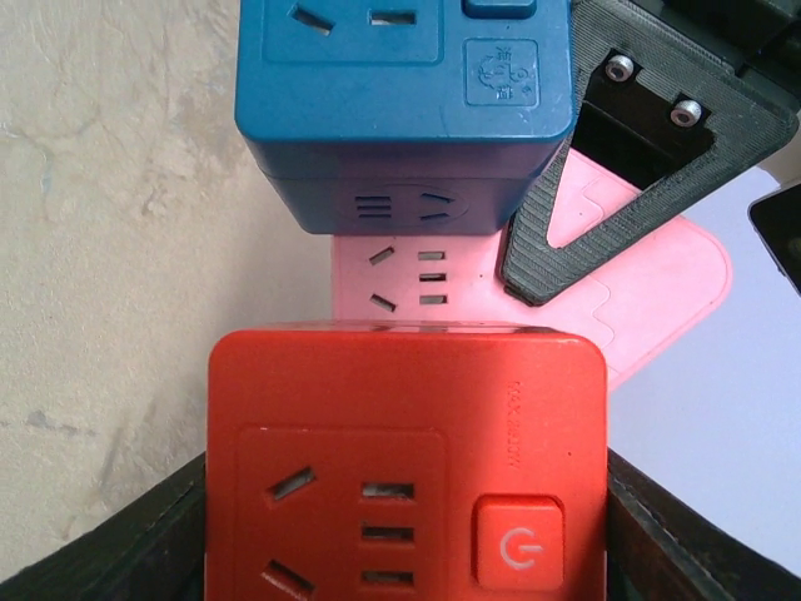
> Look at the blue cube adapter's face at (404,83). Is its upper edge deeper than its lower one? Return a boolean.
True
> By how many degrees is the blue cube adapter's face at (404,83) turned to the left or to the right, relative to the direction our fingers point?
0 degrees.
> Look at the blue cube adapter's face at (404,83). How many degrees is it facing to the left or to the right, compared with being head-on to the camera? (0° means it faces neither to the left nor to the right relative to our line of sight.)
0 degrees.
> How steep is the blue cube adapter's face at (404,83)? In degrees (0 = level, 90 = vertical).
50 degrees.
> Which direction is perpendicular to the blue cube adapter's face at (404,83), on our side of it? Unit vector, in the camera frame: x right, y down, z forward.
(-0.01, -0.08, -1.00)
